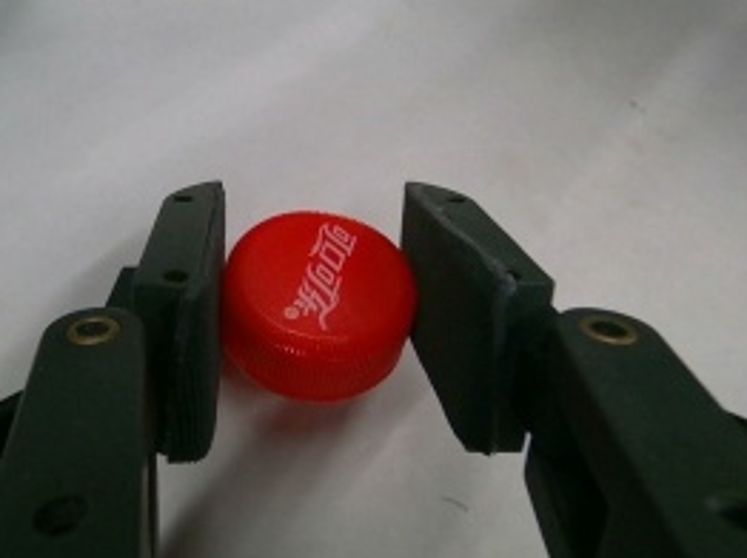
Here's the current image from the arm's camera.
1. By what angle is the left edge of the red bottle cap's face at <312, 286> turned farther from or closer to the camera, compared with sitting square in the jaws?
closer by 6 degrees
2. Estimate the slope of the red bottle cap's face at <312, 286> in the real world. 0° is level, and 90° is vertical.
13 degrees
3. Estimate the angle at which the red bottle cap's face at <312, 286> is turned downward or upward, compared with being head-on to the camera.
up by 37 degrees
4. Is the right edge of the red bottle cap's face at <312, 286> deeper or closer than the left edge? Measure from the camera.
deeper
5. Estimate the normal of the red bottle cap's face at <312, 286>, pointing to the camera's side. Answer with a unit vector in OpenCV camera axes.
[0.22, -0.61, -0.76]
